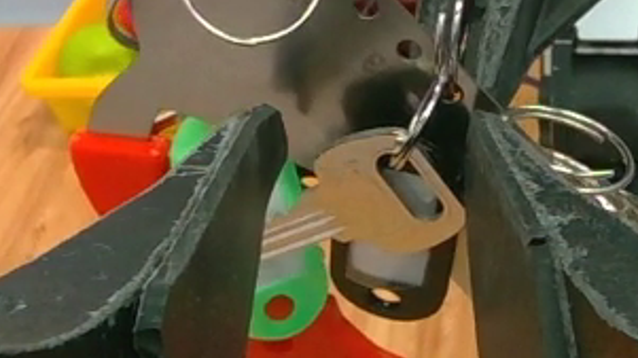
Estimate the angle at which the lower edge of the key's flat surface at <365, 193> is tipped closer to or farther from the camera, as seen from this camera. farther by 36°
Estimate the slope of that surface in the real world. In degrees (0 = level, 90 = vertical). 78°
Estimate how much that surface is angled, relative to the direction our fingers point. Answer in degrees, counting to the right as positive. -15
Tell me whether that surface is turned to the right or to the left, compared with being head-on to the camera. left
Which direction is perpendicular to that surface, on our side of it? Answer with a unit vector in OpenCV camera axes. x=-0.27, y=0.55, z=-0.79
